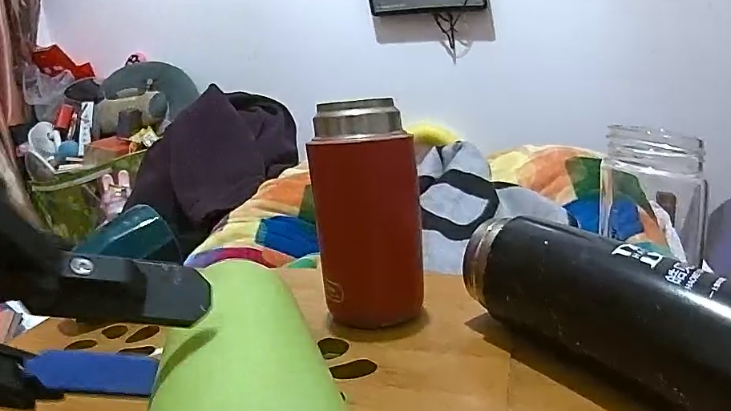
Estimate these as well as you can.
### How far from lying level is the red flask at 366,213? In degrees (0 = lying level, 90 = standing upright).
88°

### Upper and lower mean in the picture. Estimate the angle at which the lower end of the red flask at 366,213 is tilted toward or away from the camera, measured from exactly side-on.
12° away from the camera

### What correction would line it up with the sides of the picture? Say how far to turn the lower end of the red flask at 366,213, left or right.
Turn it 5° left

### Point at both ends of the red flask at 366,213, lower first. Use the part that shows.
374,328 and 354,100

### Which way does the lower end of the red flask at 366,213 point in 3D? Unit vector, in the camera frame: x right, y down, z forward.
(0.07, 0.98, 0.18)

